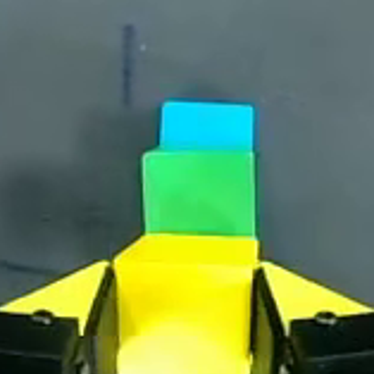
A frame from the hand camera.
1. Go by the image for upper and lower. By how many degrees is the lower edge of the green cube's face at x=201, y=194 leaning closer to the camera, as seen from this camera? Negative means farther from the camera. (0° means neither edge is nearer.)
-9
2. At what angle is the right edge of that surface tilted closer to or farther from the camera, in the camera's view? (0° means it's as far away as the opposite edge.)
closer by 2 deg
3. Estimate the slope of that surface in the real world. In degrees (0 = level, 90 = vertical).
1 deg
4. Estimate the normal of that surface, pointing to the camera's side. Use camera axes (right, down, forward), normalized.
(-0.06, 0.14, -0.99)
